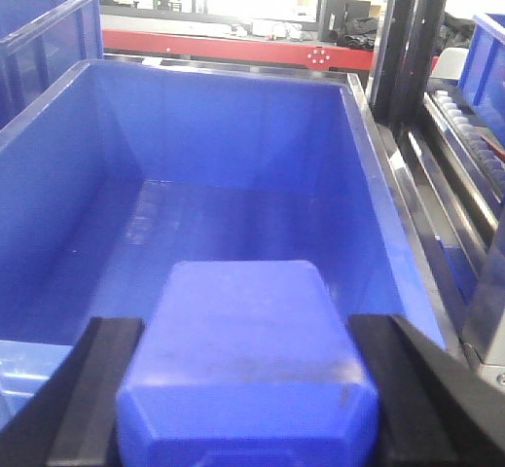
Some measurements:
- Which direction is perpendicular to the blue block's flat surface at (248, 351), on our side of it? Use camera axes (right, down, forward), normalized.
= (0.01, -0.94, -0.35)
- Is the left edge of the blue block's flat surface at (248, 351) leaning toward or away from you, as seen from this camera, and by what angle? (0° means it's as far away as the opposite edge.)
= Toward by 1°.
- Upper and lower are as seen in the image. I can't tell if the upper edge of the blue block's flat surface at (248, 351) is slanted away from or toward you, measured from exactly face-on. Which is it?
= Away.
